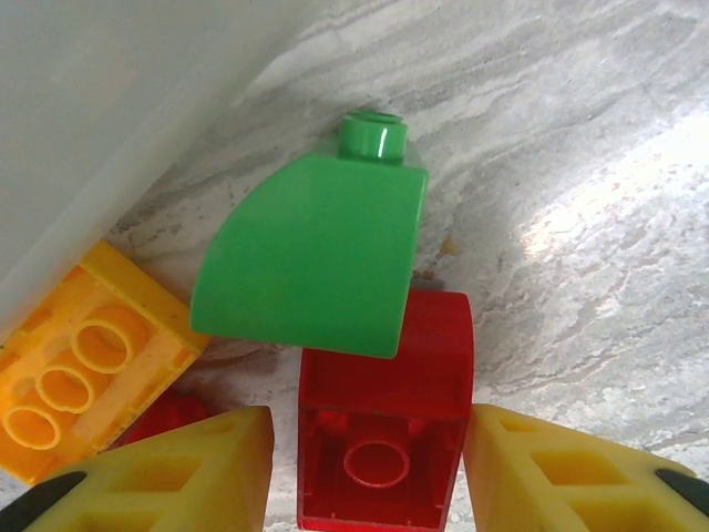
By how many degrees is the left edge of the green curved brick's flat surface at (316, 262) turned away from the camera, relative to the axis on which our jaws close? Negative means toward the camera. 1
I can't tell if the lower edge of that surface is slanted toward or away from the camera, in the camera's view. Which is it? away
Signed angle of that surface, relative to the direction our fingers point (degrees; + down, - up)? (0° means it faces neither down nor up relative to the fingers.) -3
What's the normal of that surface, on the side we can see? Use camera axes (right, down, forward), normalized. (-0.04, 0.38, -0.92)
